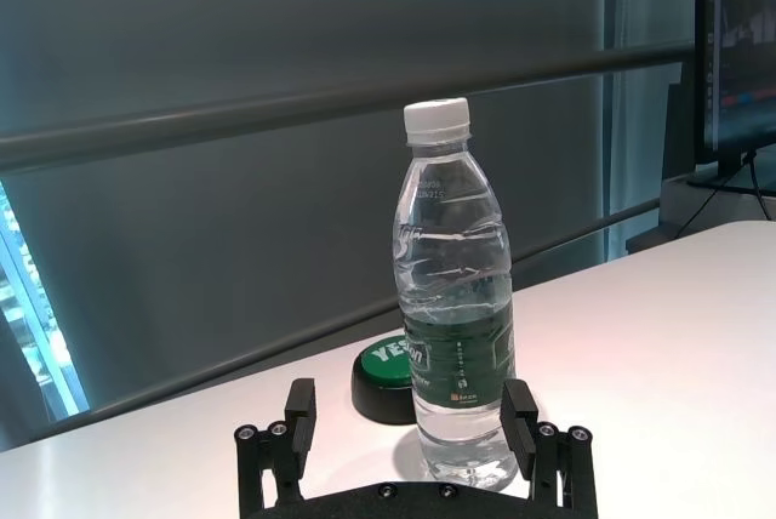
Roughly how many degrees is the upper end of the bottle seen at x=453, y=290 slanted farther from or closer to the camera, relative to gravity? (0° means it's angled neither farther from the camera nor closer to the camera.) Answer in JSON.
{"direction": "farther", "degrees": 7}
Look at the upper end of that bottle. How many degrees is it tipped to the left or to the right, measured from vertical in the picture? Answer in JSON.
{"direction": "left", "degrees": 3}
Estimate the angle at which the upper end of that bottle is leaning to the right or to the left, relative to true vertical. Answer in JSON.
{"direction": "right", "degrees": 1}
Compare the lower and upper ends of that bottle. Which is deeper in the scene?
Lower.
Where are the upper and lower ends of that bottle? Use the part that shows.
x=442, y=99 and x=465, y=490
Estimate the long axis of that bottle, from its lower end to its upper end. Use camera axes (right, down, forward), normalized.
[-0.09, -0.97, -0.23]
